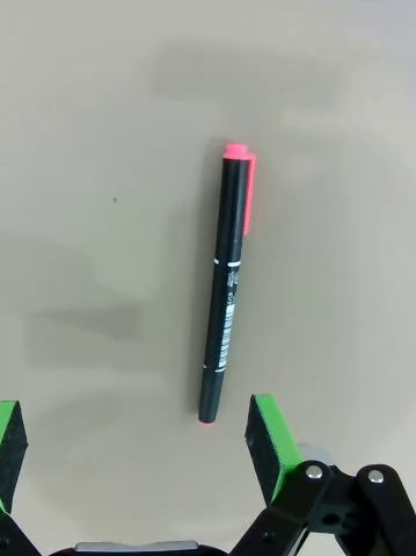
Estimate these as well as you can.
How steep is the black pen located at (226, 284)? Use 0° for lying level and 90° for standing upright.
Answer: 0 degrees
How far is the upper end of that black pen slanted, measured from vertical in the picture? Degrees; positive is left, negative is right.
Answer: -7
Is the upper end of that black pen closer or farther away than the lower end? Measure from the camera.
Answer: closer
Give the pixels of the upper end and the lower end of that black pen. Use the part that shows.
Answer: (240, 144) and (204, 423)
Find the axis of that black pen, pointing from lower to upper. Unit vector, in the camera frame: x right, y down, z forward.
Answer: [0.11, -0.94, -0.33]
